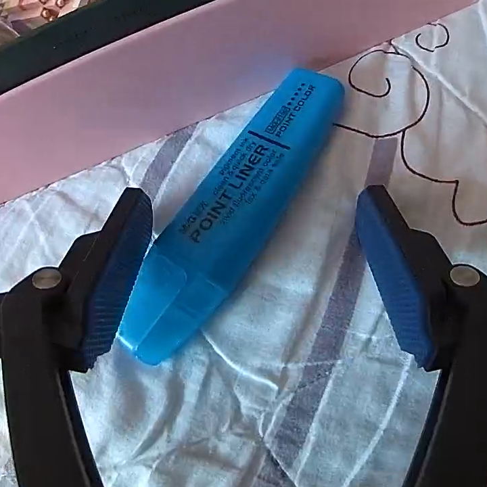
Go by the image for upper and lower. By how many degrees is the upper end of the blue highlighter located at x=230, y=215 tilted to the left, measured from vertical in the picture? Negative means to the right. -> -36
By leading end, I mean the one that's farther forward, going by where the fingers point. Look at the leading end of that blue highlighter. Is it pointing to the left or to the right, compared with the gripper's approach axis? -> to the right
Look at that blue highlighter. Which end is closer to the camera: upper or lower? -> the lower end
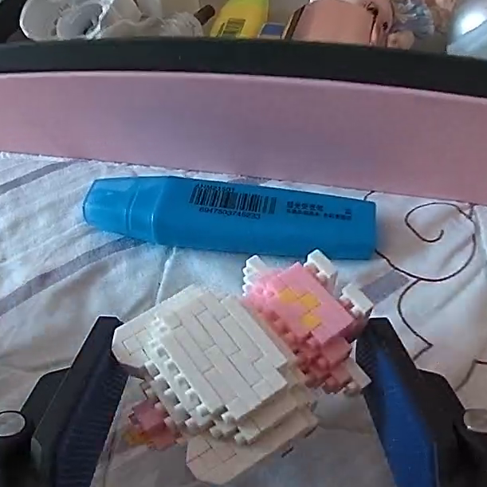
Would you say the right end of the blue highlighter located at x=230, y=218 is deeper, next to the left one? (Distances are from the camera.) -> no
